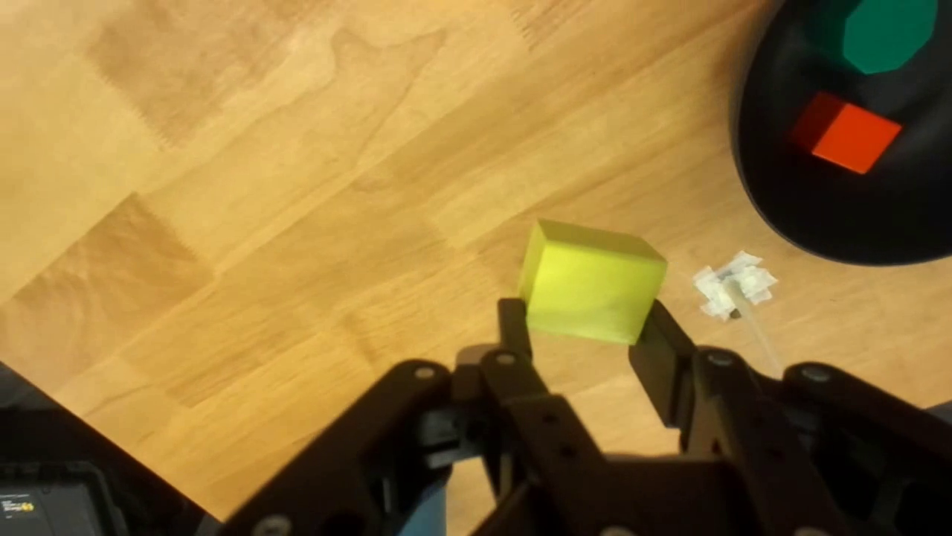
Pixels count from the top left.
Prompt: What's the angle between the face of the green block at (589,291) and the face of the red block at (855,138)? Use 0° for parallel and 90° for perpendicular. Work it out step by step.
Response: Normal (right, down, forward): (-0.12, 0.44, -0.89)
Other normal: (-0.13, 0.54, -0.83)
Result: 7 degrees

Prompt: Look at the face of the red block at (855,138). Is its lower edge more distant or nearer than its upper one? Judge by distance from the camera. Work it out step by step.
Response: Normal (right, down, forward): (-0.13, 0.54, -0.83)
Result: more distant

